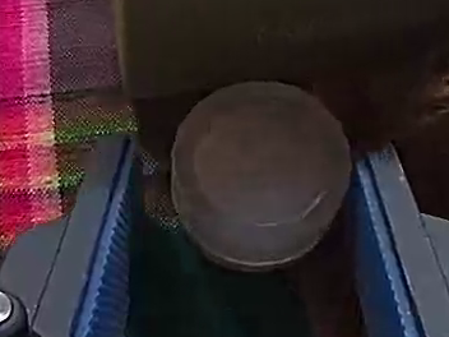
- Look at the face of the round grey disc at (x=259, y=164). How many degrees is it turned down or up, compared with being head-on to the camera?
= 18° up
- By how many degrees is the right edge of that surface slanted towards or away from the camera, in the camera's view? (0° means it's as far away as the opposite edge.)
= 4° away from the camera
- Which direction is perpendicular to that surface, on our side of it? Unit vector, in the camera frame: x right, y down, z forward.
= (0.02, -0.30, -0.95)
